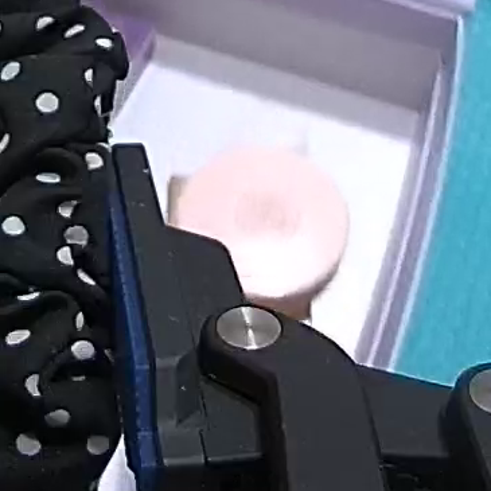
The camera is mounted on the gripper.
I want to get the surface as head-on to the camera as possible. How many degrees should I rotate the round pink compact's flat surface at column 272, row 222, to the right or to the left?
Turn it 9 degrees to the left

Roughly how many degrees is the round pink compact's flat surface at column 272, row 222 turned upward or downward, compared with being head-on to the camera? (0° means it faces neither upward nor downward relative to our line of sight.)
32 degrees upward

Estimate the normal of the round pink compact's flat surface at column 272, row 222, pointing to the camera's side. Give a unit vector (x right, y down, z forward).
[0.11, -0.50, -0.86]

